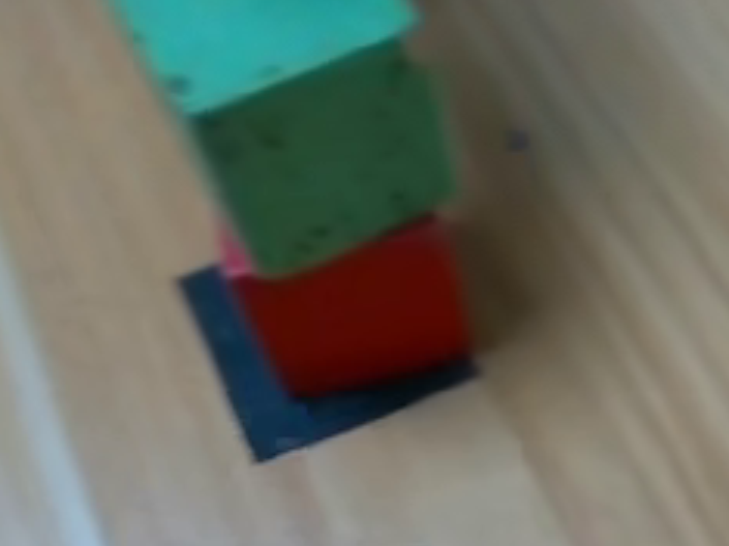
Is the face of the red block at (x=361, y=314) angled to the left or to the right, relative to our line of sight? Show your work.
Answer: Normal (right, down, forward): (0.20, 0.70, -0.69)
Result: To the right
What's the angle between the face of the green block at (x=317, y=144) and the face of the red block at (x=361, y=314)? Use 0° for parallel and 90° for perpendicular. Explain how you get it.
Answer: Normal (right, down, forward): (0.36, 0.64, -0.68)
Other normal: (0.20, 0.70, -0.69)
Result: 10 degrees
